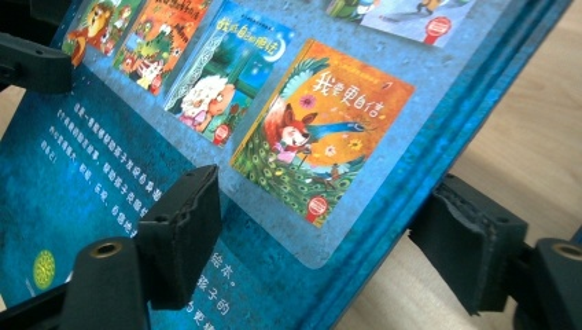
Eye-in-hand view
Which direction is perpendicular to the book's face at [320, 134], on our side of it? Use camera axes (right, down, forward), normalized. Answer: [-0.39, -0.14, -0.91]
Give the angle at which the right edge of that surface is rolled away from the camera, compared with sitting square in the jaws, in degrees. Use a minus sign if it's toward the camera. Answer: -24
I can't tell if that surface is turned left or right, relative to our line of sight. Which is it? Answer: Left.
